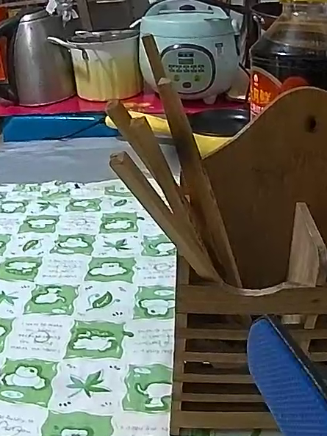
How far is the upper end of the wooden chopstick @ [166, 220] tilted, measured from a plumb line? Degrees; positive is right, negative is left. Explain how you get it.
Ends: upper [113, 155]; lower [218, 286]
Axis, lower to upper (right, down, forward): x=-0.43, y=-0.53, z=-0.73
Up: x=0.00, y=-0.88, z=-0.47
Result: -27
